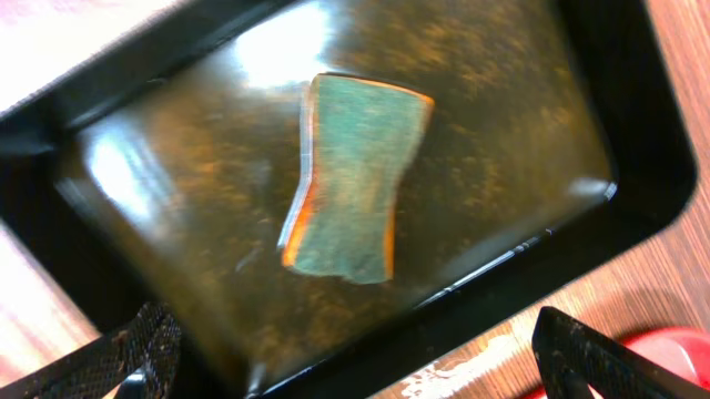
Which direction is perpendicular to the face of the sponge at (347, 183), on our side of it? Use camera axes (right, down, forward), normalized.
x=0.09, y=0.21, z=-0.97
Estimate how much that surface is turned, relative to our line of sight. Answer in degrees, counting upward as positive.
-10
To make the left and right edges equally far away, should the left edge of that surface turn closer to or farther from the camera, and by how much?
turn it 4° farther from the camera
